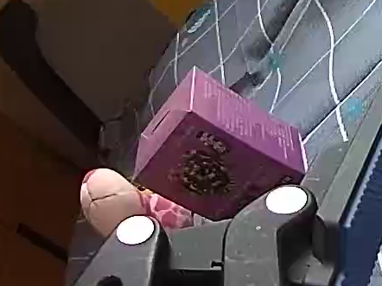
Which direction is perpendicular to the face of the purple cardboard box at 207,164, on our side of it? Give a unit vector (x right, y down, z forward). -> x=-0.08, y=0.67, z=-0.74
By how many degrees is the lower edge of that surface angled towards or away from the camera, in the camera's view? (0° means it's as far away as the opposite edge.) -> Away by 45 deg.
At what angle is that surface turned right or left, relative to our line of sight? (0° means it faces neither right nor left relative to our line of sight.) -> Left by 3 deg.
